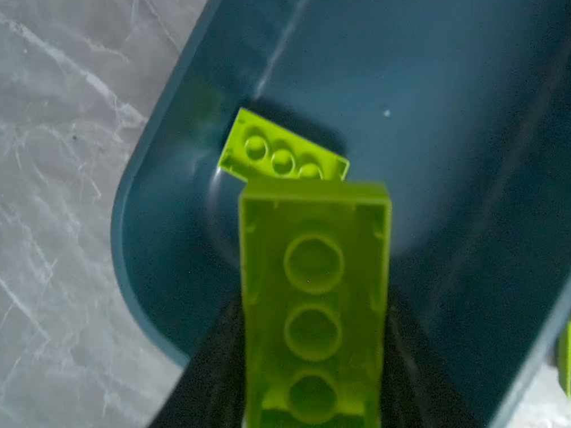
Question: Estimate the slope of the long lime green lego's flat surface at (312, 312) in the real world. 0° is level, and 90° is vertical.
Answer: 12 deg.

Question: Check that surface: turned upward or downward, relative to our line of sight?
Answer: Downward.

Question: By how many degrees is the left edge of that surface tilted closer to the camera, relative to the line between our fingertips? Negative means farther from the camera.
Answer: -2

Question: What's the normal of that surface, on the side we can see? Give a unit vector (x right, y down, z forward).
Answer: (-0.10, 0.32, -0.94)

